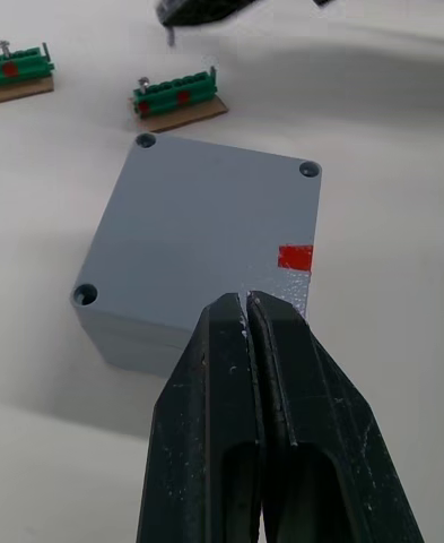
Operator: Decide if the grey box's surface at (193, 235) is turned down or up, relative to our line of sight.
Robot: Up
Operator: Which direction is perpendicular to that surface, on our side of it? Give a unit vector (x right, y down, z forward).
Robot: x=0.05, y=-0.49, z=-0.87
